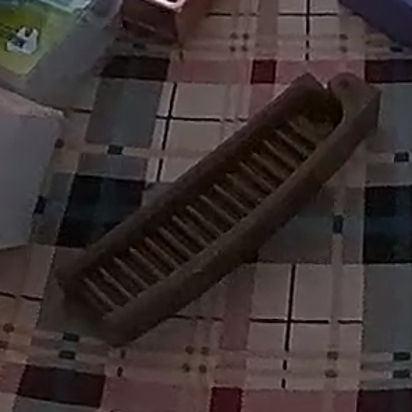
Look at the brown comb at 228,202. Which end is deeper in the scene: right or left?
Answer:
The right end
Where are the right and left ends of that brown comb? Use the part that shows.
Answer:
363,76 and 86,318
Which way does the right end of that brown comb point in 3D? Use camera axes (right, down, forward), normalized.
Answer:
x=0.71, y=-0.64, z=0.31
